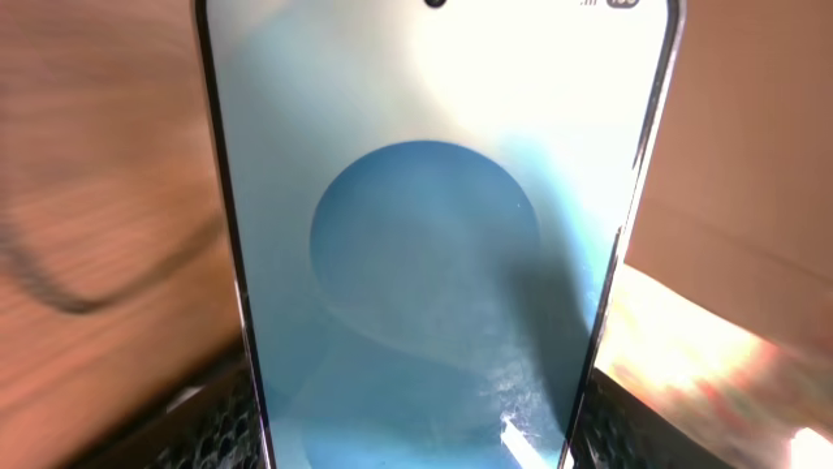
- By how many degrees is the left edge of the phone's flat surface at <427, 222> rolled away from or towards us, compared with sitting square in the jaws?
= Away from us by 1 degree
